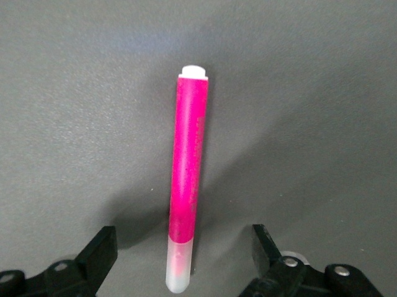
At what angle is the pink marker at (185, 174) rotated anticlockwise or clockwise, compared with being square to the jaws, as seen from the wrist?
clockwise by 7°
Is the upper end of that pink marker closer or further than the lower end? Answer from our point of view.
closer
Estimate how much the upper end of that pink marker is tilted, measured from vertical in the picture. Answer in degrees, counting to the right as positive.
5
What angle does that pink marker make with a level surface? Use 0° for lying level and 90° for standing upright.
1°
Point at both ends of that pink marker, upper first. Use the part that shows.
(195, 65) and (175, 292)
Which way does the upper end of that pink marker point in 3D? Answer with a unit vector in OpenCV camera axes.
(0.09, -0.97, -0.23)
